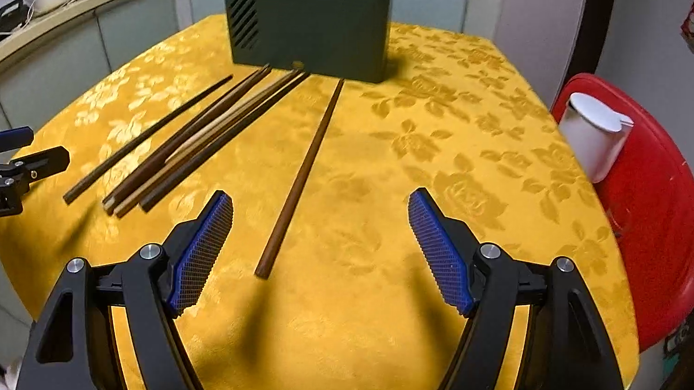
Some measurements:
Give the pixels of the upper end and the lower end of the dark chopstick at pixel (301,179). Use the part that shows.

(343,79) and (259,277)

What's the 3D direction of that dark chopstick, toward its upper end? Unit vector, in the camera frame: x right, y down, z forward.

[0.18, -0.74, 0.65]

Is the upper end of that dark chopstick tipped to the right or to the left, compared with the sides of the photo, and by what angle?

23 deg right

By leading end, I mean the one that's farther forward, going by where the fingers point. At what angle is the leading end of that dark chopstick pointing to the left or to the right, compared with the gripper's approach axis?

15 deg right

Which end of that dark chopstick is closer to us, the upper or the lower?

Lower

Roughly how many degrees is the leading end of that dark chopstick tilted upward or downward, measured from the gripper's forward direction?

20 deg up

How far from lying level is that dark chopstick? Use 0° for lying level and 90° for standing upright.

0 deg

